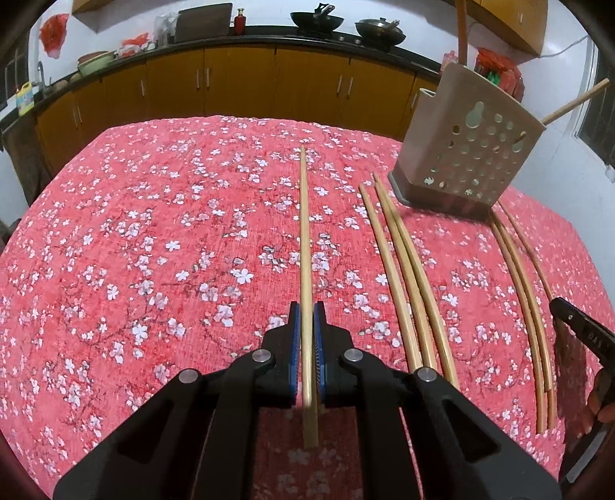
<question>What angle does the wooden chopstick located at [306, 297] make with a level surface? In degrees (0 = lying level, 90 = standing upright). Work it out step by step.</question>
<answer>Ends: lower [310, 447]; upper [302, 145]
Axis, upper to lower (right, down, forward): x=0.02, y=0.75, z=-0.66
Up: x=0.14, y=-0.62, z=-0.77
Result: 3°</answer>
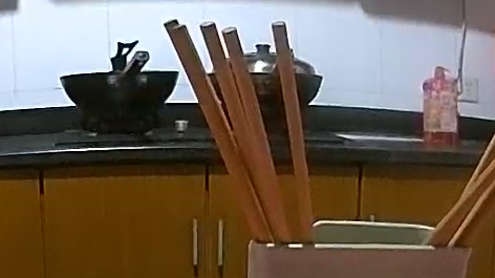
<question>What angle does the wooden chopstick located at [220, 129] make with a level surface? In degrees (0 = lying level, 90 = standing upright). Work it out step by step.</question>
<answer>Ends: lower [263, 241]; upper [173, 19]
Axis, upper to lower (right, down, forward): x=0.35, y=0.92, z=0.20
Up: x=0.02, y=-1.00, z=-0.04
Result: 66°</answer>
